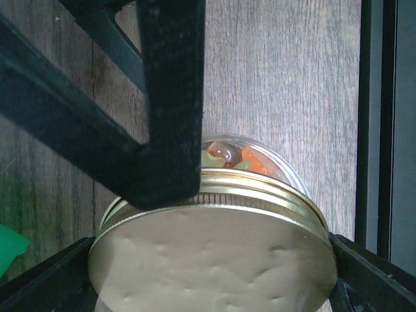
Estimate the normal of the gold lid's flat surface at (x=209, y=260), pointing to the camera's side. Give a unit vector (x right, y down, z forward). x=-0.03, y=0.44, z=-0.90
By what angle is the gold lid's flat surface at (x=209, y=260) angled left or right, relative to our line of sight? 2° left
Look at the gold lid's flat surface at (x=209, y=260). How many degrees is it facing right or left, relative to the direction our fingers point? 1° left
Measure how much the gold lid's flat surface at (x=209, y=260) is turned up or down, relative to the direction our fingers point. 1° down
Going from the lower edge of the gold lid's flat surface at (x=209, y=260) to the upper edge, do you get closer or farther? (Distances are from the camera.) Closer
